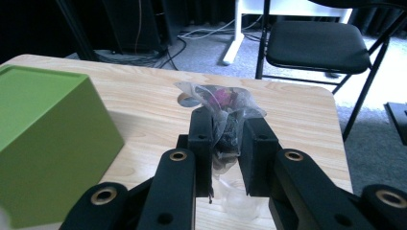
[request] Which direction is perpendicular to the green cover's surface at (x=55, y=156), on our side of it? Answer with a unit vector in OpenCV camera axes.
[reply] [0.96, 0.14, -0.24]
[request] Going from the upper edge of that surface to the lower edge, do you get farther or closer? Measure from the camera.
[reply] Farther.
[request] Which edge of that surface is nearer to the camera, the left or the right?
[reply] Left.
